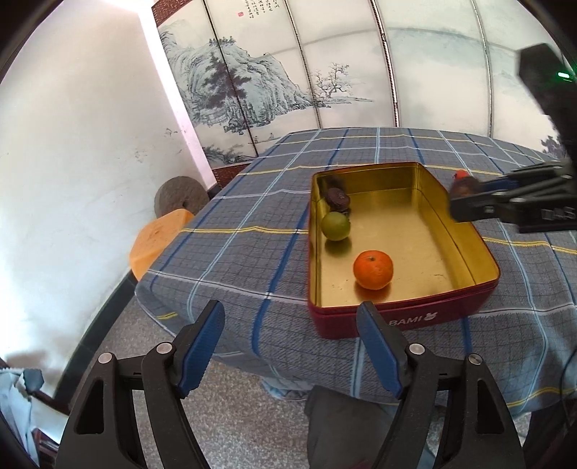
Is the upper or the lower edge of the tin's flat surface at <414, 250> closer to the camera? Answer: Lower
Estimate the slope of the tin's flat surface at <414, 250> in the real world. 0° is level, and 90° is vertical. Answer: 0 degrees
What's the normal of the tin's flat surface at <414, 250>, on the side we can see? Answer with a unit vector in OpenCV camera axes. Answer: x=-0.24, y=-0.75, z=-0.62
